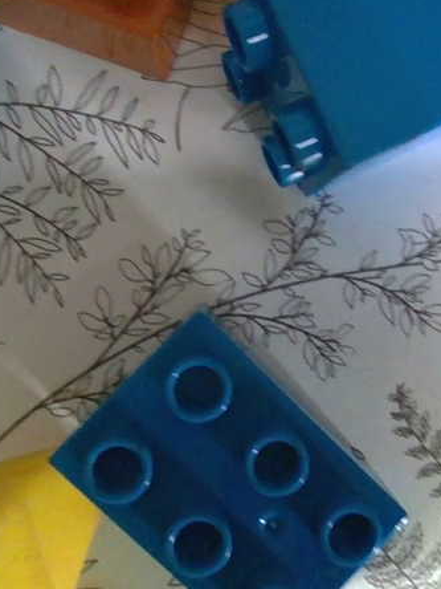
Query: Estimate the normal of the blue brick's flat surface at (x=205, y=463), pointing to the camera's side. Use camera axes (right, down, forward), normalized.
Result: [0.01, 0.01, -1.00]
